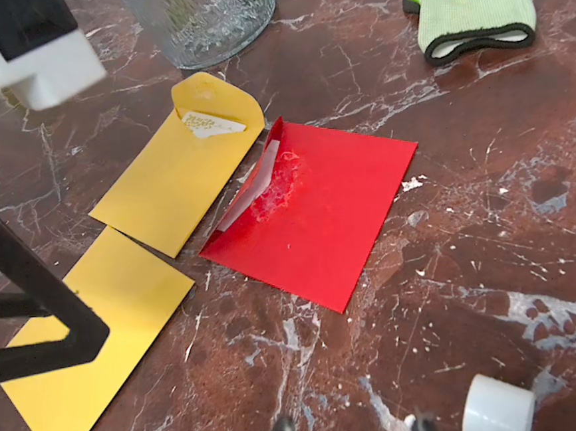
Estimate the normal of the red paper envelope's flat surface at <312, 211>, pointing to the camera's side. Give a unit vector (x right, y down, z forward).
[-0.40, -0.54, -0.74]
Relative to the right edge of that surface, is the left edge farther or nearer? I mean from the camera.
Farther.
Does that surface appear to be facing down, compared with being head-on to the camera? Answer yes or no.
No.
